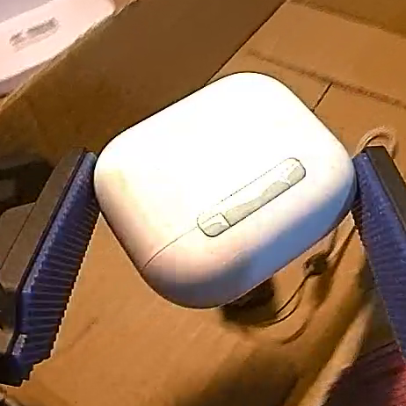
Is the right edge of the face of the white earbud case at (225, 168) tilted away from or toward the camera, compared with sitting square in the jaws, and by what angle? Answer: 1 degree toward
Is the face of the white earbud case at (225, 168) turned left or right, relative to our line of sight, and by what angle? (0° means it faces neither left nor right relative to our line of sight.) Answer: 1 degree left
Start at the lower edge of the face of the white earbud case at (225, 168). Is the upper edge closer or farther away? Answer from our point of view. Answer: farther away
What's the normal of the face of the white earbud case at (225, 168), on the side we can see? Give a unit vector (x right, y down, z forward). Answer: [-0.05, -0.44, -0.90]
